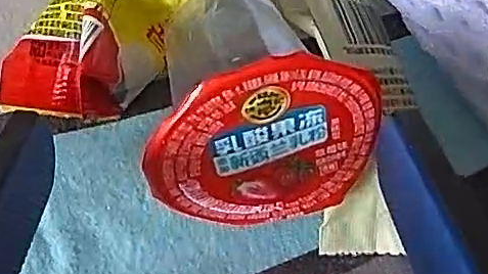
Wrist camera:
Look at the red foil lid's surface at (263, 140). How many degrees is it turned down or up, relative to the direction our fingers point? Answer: 8° down
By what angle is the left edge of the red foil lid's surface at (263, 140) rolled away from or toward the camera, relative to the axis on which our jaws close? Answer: 9° toward the camera
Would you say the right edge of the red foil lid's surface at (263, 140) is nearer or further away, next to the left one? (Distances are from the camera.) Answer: further away
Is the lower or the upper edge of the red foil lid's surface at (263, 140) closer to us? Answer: the upper edge
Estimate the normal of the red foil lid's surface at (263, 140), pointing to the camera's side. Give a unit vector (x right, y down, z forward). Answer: (0.20, 0.63, -0.75)
